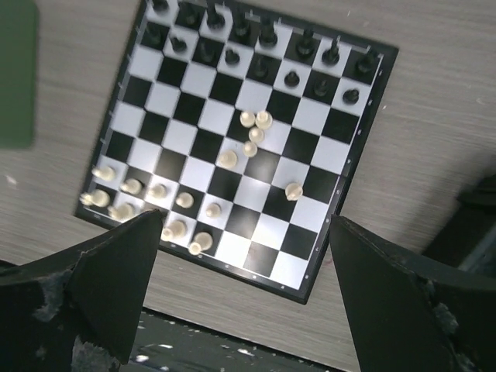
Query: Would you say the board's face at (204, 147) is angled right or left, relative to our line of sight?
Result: Left.
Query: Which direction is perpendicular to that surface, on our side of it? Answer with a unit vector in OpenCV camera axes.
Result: x=-0.11, y=0.04, z=-0.99
